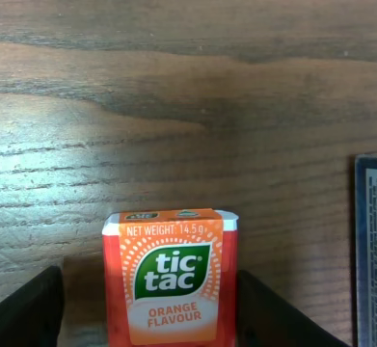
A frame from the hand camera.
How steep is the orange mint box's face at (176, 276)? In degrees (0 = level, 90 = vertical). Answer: 2 degrees
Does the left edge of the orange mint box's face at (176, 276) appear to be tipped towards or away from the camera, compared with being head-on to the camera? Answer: towards the camera
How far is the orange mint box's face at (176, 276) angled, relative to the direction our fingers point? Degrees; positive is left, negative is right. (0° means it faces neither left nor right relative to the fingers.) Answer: -7
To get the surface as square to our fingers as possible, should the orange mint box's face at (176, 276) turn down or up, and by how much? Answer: turn it 25 degrees down
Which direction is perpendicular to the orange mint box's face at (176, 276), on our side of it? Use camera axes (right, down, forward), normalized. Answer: x=0.20, y=0.02, z=-0.98
